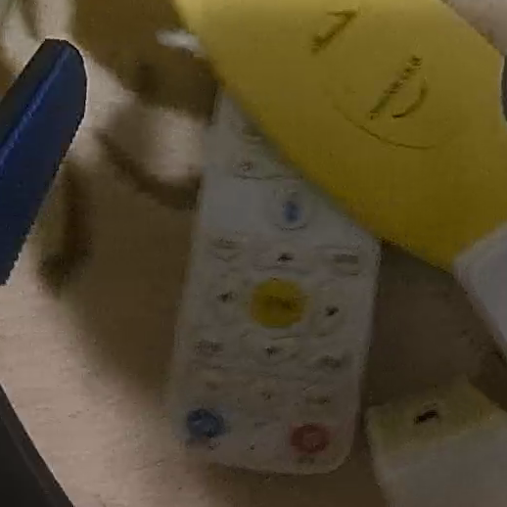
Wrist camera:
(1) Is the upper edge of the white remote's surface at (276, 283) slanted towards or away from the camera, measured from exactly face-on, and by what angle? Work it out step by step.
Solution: Normal (right, down, forward): x=-0.12, y=0.02, z=-0.99
Result: Towards the camera by 4°
